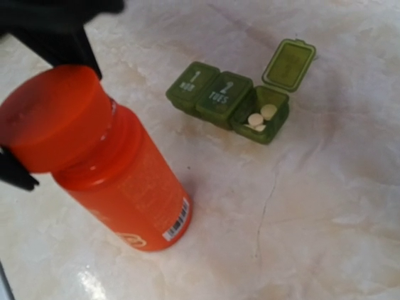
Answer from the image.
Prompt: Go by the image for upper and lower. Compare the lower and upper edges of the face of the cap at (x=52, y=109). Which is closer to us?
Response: the lower edge

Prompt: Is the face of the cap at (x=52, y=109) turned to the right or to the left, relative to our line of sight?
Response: to the left

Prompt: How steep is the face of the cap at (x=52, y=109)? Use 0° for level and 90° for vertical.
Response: 6°

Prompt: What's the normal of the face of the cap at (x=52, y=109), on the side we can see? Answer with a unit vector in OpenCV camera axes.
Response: x=-0.22, y=-0.64, z=-0.74

